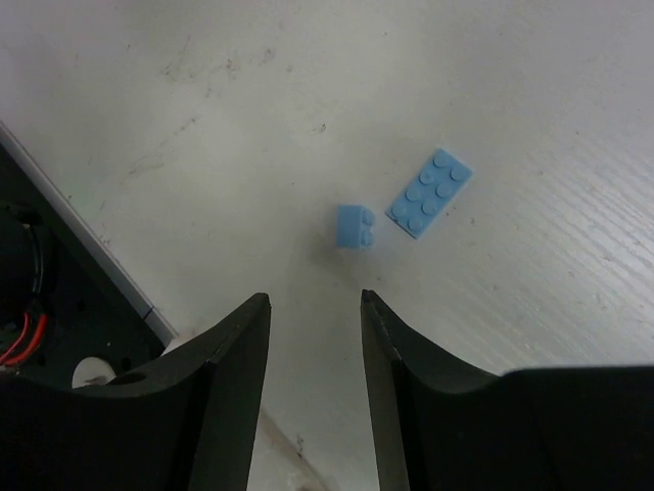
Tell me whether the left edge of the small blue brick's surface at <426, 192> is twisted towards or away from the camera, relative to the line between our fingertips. Away from the camera.
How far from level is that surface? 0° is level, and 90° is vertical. 2°.
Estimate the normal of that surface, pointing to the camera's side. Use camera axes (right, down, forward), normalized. (-0.35, -0.06, -0.94)
